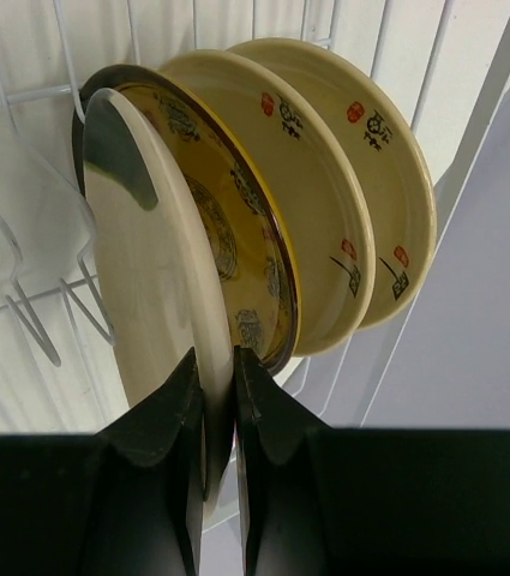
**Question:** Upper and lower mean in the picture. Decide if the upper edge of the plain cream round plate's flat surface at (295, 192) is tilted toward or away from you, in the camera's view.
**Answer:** Toward.

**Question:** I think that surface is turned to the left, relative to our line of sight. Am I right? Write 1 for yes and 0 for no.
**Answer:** 1

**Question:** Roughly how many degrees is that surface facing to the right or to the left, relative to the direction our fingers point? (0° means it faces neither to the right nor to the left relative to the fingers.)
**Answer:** 38° left.

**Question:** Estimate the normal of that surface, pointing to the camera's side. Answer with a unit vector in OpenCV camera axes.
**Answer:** [-0.56, 0.45, -0.70]

